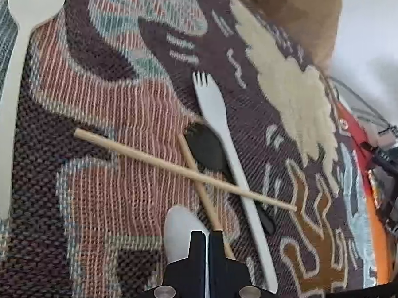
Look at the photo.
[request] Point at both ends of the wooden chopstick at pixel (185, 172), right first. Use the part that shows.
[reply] (296, 210) and (74, 132)
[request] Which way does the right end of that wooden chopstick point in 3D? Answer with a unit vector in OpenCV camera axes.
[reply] (0.77, 0.33, 0.55)
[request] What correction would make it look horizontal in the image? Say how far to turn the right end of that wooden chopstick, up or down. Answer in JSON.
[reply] {"turn": "up", "degrees": 19}
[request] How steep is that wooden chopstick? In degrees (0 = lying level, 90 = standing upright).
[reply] 1°
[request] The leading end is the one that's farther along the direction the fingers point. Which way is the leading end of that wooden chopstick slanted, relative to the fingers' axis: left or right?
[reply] right
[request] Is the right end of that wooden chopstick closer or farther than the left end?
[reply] farther
